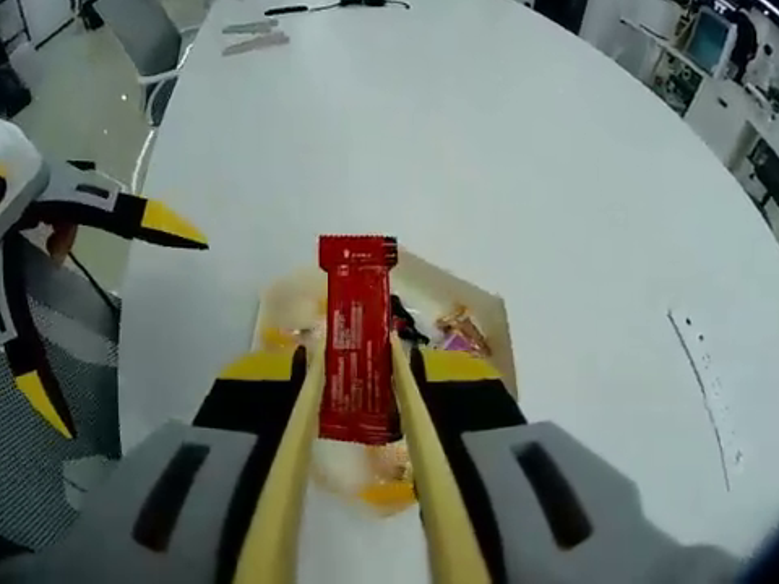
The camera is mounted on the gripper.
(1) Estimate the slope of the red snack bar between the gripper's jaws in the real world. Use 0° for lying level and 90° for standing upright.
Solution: 4°
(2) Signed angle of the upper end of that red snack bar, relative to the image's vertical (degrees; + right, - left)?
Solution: 0
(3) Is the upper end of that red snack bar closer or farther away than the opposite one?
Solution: farther away
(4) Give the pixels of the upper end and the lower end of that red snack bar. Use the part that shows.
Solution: (357, 235) and (358, 444)
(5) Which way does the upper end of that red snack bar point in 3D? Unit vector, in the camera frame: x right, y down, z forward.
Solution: (-0.06, -0.86, 0.51)
